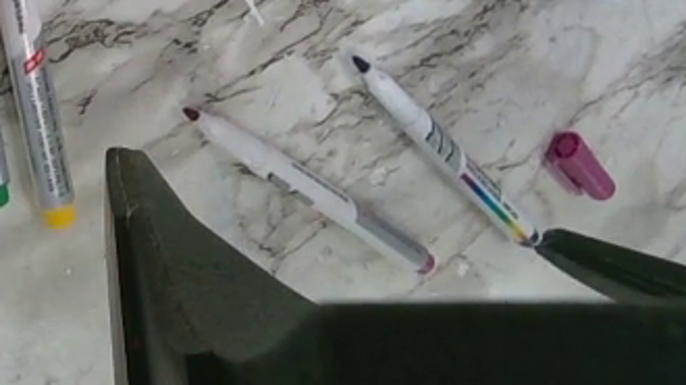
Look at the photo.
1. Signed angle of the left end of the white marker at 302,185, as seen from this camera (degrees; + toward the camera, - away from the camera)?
48
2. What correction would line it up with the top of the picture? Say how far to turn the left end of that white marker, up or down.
turn it down by 33°
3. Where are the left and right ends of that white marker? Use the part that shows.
184,107 and 432,269
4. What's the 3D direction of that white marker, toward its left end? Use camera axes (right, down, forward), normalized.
(-0.55, -0.37, -0.75)
